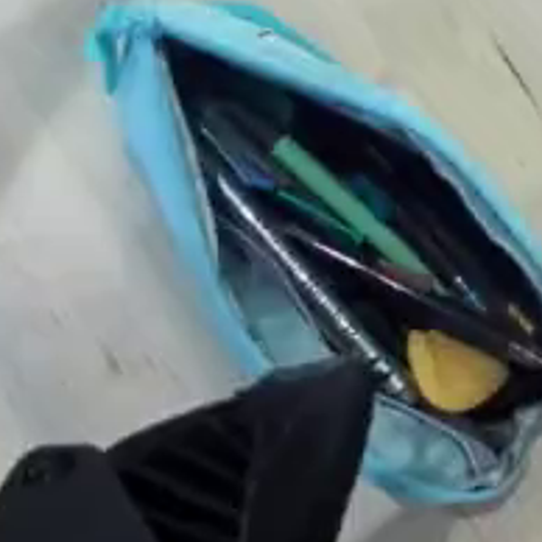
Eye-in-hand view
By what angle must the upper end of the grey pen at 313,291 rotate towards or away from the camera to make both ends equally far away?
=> turn it 1 deg towards the camera
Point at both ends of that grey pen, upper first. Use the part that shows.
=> 207,173 and 414,403
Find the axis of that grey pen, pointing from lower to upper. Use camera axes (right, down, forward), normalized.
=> (-0.65, -0.76, 0.05)
